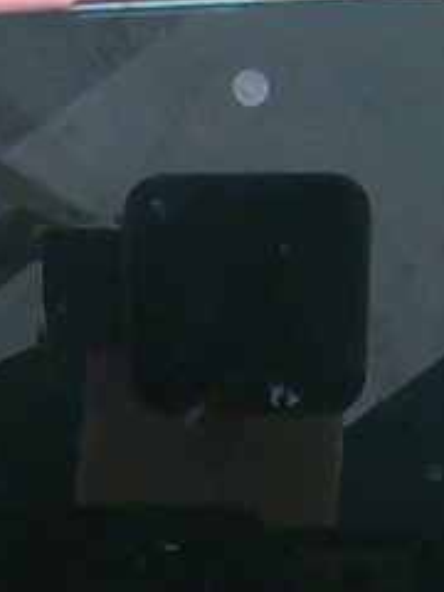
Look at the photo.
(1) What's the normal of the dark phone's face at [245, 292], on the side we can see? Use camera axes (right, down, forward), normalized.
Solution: x=0.02, y=-0.01, z=-1.00
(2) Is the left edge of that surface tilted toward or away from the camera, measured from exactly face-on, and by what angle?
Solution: toward the camera by 2 deg
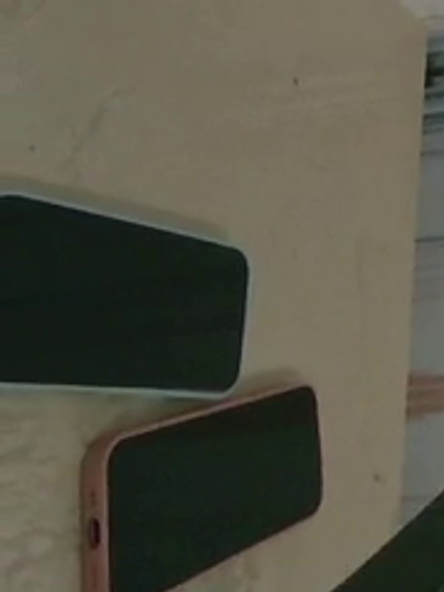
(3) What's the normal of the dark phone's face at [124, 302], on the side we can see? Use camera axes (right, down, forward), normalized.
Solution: x=0.79, y=-0.06, z=-0.61
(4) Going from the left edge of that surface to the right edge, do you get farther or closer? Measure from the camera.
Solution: farther
